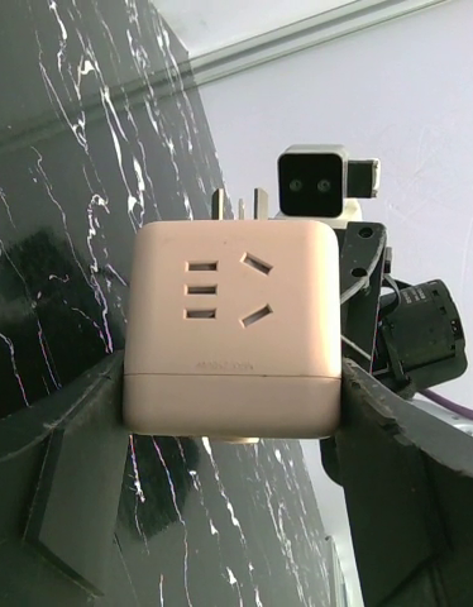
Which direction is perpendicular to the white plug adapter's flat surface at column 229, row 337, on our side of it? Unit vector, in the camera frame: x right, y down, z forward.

x=-0.05, y=-0.30, z=-0.95

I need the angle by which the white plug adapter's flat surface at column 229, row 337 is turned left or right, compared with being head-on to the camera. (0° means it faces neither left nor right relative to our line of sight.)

4° left

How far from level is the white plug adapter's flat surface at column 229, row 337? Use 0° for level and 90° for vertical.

78°

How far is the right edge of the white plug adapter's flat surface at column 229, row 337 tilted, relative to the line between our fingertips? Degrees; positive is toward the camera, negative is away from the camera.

3

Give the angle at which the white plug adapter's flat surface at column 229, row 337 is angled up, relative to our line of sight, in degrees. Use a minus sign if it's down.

14

